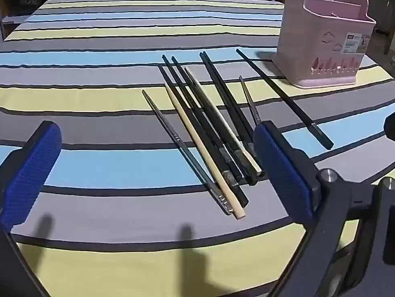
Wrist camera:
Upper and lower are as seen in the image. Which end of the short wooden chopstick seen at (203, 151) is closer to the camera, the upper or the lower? lower
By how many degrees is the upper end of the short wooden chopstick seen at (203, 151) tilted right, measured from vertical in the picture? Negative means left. -30
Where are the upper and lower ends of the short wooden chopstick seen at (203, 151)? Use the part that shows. (165, 84) and (242, 217)
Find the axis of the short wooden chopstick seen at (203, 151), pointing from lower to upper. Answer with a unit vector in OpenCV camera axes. x=-0.40, y=-0.73, z=0.56
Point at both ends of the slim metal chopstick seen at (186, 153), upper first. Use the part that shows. (142, 90) and (231, 213)
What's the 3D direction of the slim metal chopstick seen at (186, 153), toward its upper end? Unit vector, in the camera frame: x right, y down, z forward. x=-0.53, y=-0.69, z=0.50
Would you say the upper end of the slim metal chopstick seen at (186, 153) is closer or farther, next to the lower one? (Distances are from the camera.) farther
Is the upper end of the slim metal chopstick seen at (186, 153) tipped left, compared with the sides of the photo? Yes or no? yes
